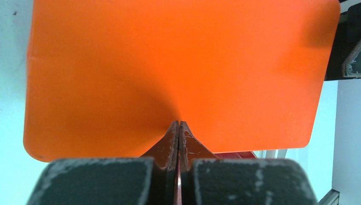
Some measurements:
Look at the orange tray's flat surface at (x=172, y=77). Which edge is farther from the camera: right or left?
Right.
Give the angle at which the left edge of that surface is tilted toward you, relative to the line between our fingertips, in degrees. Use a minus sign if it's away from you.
20
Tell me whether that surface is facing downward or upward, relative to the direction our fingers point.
Up.
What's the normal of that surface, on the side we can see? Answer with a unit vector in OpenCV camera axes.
x=0.34, y=0.19, z=-0.92
